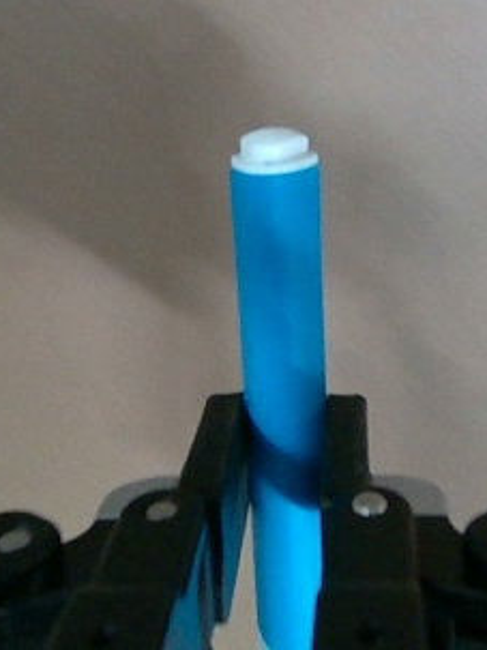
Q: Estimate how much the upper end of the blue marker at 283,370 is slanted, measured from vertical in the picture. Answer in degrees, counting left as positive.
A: 2
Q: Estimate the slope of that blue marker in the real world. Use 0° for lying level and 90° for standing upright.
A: 9°
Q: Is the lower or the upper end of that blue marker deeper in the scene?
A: the lower end
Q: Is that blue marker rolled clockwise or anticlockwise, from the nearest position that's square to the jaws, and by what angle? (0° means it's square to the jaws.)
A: anticlockwise by 1°
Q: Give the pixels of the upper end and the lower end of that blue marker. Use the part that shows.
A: 273,129 and 294,649
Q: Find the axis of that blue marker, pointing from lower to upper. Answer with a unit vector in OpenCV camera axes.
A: [-0.06, -0.92, -0.39]
